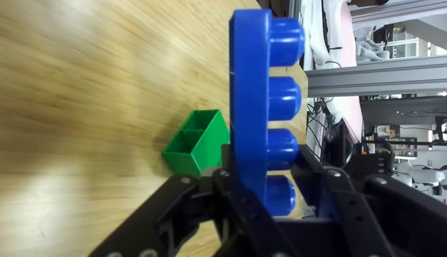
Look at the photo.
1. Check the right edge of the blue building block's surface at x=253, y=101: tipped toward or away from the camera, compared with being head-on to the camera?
away from the camera
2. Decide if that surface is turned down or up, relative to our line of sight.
down
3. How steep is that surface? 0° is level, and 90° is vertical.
57°
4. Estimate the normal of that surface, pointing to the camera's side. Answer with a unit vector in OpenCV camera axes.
[0.09, 0.29, -0.95]
